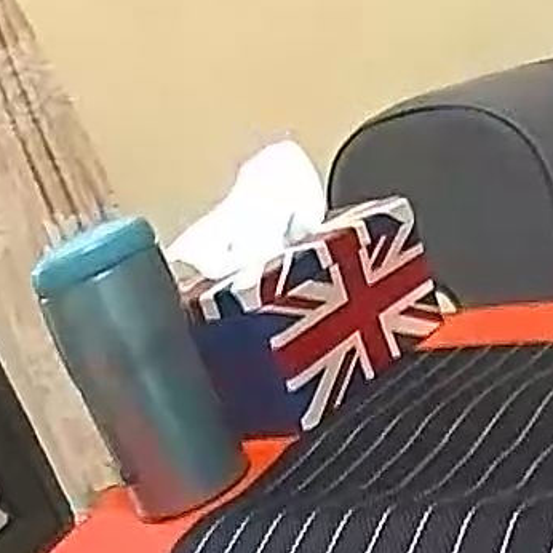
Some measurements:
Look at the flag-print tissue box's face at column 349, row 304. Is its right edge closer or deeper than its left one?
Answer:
deeper
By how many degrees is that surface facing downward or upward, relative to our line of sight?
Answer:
10 degrees up
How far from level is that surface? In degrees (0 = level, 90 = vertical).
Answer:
90 degrees
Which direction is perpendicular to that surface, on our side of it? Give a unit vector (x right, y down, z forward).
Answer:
[0.74, -0.14, -0.65]
